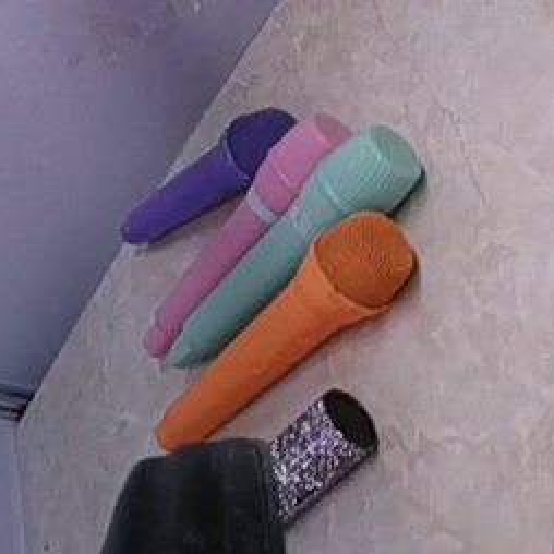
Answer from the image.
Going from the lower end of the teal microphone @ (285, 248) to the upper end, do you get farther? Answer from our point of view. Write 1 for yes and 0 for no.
0

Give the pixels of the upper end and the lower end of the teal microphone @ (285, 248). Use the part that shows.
(396, 132) and (175, 365)

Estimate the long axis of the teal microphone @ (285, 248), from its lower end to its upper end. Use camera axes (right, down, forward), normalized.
[0.52, -0.53, -0.67]

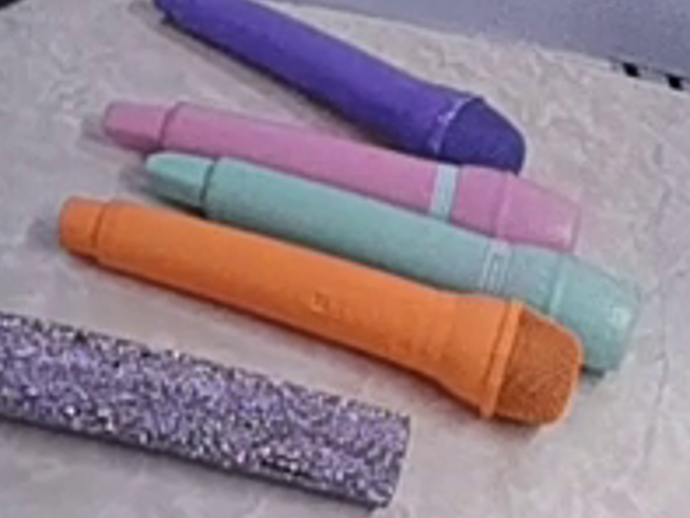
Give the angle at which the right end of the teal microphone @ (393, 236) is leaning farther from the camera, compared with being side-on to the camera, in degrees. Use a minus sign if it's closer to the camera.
-13

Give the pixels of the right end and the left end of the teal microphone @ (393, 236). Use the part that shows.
(636, 318) and (146, 170)

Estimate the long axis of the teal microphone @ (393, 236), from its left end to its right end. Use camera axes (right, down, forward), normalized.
[0.94, 0.25, -0.24]

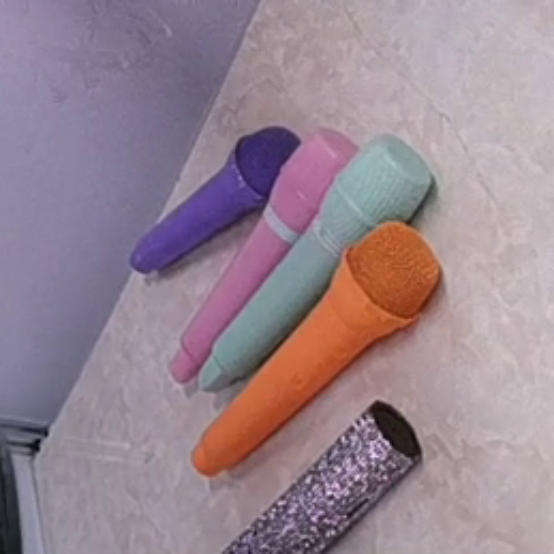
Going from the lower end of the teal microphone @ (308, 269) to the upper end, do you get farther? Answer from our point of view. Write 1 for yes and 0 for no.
0

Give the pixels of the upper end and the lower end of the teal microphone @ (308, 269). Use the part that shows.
(408, 145) and (203, 389)

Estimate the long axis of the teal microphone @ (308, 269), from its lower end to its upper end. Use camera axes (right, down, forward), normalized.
[0.50, -0.59, -0.63]

